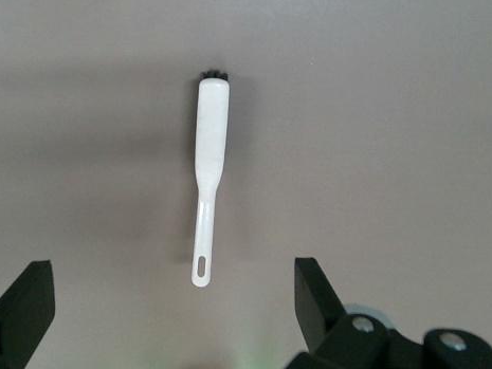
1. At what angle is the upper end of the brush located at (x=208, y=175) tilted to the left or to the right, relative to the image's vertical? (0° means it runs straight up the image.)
4° right.
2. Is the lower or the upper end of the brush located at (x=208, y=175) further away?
Lower.
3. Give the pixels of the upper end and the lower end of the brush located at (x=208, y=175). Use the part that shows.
(x=216, y=70) and (x=200, y=286)
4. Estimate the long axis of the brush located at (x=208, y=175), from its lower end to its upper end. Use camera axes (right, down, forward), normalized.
[0.10, -0.92, -0.37]
